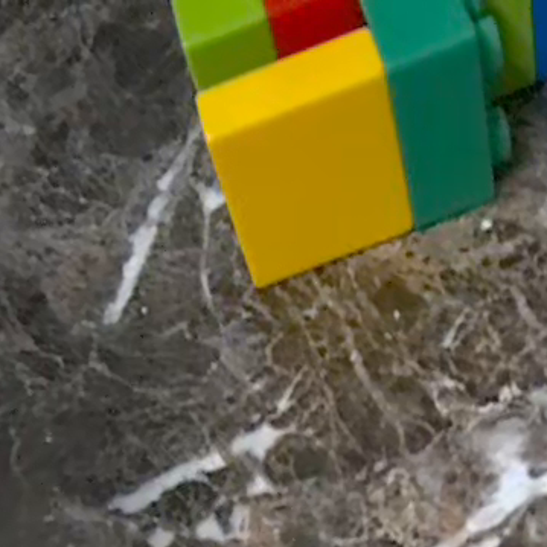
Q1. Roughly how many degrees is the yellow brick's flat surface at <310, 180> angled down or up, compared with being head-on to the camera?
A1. Down by 29°

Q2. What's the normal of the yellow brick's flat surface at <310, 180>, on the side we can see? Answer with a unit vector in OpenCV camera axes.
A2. [0.15, 0.53, -0.83]

